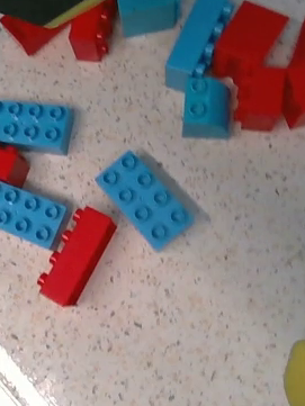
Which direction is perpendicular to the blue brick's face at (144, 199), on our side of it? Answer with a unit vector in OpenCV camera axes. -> x=-0.05, y=-0.21, z=-0.98
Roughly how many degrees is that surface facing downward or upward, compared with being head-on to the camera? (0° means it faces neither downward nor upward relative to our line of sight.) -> 13° upward
